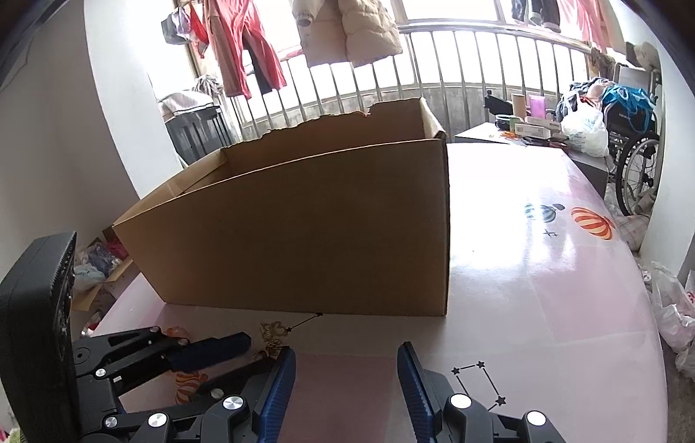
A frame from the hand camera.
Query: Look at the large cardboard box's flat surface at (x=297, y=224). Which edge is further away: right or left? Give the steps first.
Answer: Normal (right, down, forward): [-0.21, 0.56, -0.80]
Result: Left.
